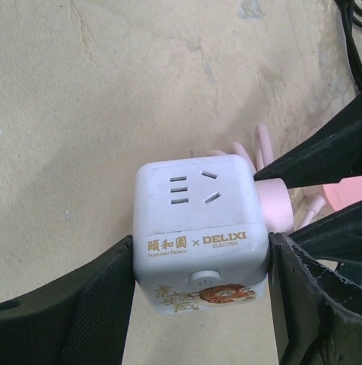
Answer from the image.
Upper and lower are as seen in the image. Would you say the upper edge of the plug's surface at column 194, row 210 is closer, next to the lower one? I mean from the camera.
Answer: no
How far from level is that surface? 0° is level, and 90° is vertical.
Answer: 48 degrees
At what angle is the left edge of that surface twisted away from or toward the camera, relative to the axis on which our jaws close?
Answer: away from the camera by 2 degrees
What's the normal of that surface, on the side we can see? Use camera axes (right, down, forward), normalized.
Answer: x=-0.13, y=-0.62, z=-0.77
